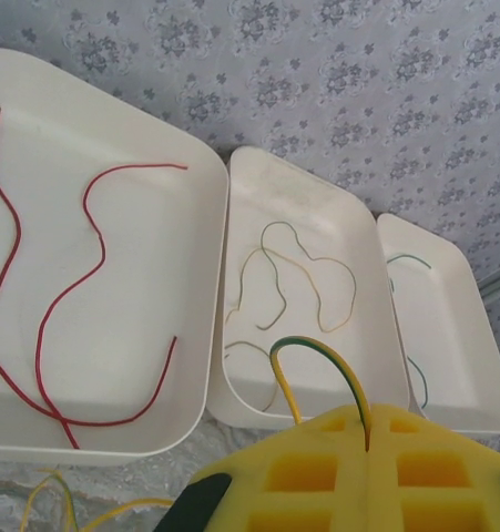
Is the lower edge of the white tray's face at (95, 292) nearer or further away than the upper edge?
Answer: Nearer
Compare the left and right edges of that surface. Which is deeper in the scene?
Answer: Right
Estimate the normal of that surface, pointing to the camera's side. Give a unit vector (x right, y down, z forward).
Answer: (0.48, -0.49, -0.73)
